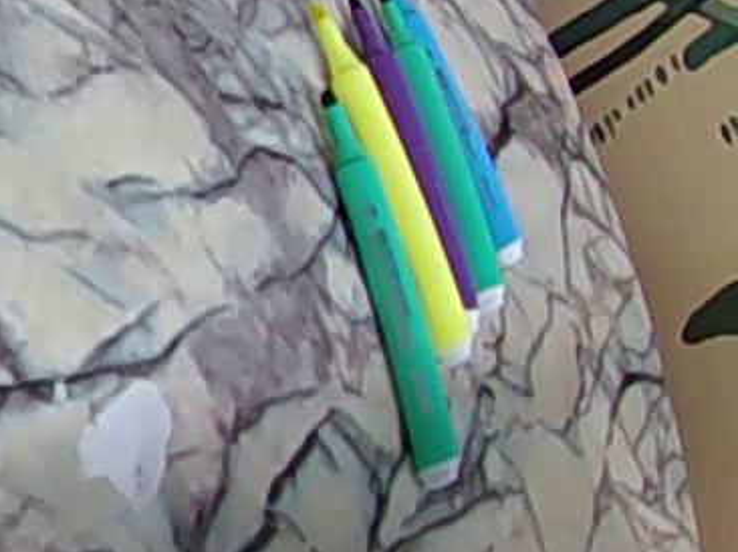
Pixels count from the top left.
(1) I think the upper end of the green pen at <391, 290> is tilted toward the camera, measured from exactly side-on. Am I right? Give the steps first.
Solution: Ends: upper <325, 97>; lower <441, 488>
Axis, lower to upper (right, down, forward): (-0.33, -0.93, 0.17)
Result: No
